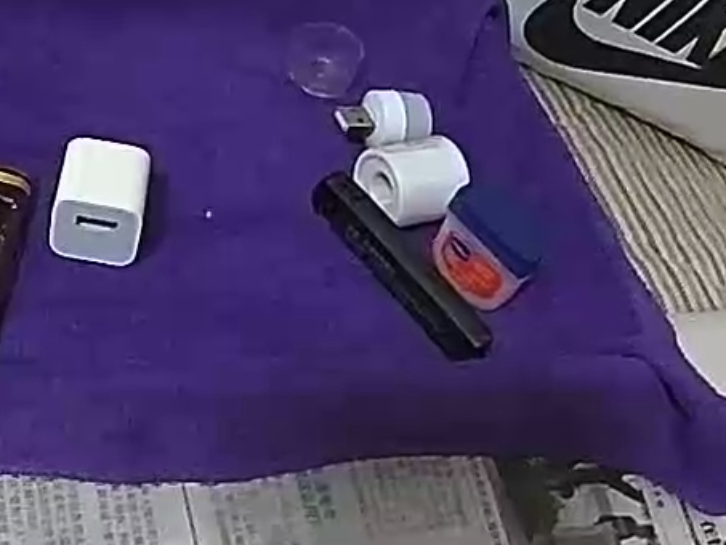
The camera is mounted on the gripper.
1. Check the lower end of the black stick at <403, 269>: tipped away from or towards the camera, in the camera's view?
Towards
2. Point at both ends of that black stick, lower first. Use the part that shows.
<481, 359> and <321, 181>
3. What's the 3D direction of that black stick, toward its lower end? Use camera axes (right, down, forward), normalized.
x=0.66, y=0.72, z=-0.21
